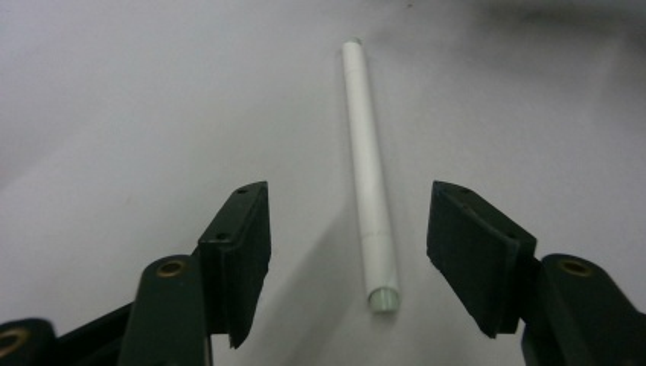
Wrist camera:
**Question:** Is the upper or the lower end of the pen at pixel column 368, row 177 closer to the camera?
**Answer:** lower

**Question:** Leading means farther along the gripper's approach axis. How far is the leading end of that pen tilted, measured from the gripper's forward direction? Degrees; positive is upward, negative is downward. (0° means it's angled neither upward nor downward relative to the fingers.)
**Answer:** 46

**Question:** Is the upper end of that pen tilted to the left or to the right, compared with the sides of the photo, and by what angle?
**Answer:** 7 deg left

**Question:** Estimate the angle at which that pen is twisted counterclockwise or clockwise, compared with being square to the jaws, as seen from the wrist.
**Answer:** 4 deg CCW

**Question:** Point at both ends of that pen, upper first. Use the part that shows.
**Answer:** column 351, row 41 and column 385, row 314

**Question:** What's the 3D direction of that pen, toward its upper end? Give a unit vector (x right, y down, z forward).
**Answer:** [-0.05, -0.89, 0.44]

